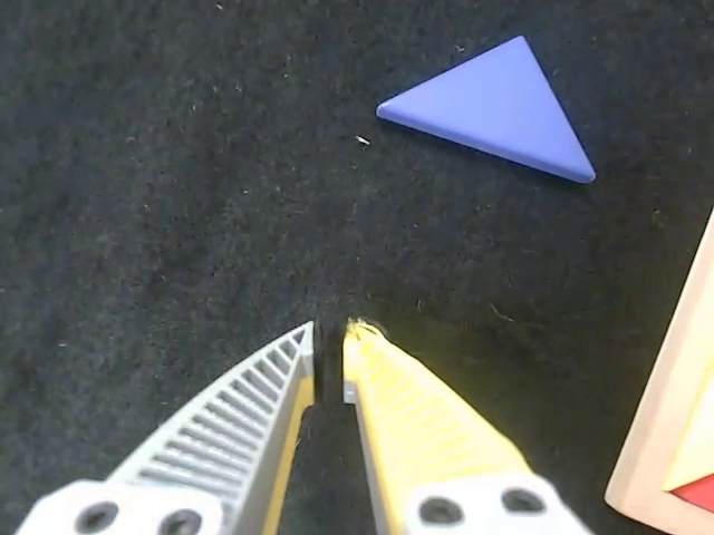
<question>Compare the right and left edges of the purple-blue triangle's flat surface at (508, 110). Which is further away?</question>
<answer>the right edge</answer>
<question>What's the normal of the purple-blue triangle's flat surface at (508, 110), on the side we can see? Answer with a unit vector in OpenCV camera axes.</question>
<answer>(0.08, 0.02, -1.00)</answer>
